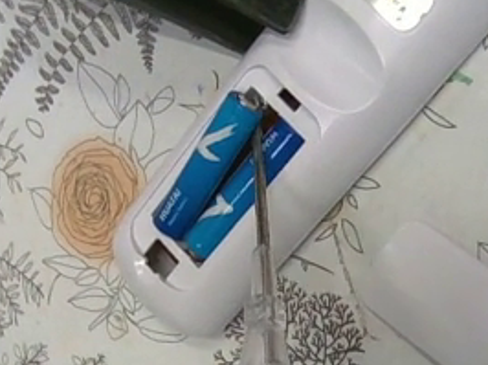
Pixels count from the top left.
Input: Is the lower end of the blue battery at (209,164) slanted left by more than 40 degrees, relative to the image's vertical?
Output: No
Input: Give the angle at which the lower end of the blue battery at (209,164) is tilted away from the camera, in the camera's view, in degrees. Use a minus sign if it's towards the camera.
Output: 14
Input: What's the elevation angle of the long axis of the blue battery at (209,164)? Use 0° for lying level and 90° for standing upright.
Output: 1 degree
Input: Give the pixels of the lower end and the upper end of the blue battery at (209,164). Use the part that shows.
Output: (166,235) and (254,90)
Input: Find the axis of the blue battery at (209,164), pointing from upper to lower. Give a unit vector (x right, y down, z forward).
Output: [-0.53, 0.81, 0.24]
